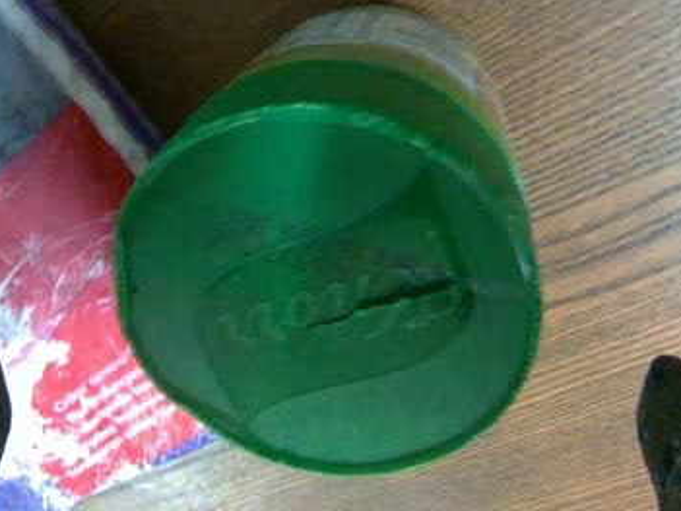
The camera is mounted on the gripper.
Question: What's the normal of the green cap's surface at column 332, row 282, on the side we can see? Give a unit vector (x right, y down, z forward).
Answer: x=-0.16, y=0.50, z=-0.85

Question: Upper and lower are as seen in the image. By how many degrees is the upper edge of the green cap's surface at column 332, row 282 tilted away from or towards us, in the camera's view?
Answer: Towards us by 33 deg.

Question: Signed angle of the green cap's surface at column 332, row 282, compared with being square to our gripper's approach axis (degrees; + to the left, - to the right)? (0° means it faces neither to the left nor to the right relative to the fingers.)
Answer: 11

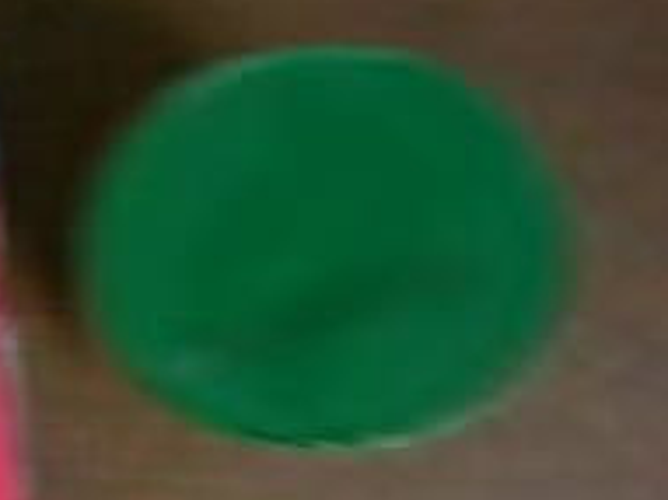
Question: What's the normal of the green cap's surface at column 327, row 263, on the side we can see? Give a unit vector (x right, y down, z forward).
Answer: x=0.18, y=-0.07, z=-0.98

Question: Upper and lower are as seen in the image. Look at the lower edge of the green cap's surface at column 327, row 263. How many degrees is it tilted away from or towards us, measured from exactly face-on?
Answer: Towards us by 3 deg.

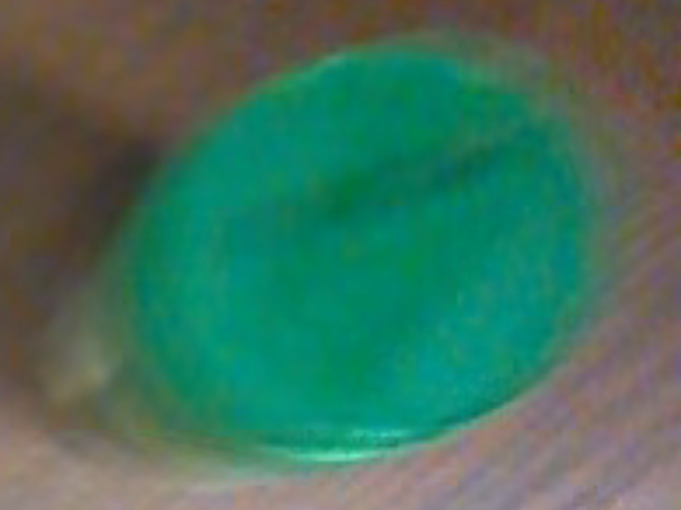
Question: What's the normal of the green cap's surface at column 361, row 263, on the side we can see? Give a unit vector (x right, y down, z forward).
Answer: x=0.34, y=-0.22, z=-0.91

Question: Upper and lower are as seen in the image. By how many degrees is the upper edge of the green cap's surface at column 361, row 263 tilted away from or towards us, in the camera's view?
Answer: Away from us by 13 deg.

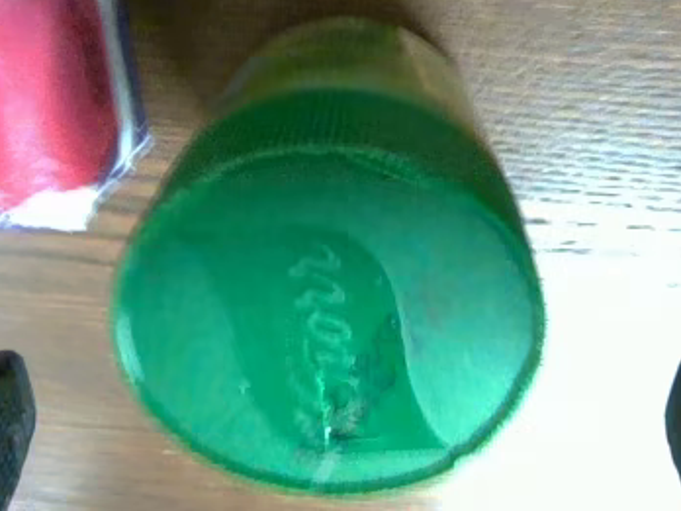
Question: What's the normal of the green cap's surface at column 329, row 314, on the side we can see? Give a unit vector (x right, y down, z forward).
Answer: x=-0.02, y=0.42, z=-0.91

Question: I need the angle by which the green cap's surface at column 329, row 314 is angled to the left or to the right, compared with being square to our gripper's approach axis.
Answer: To the left by 1 deg.

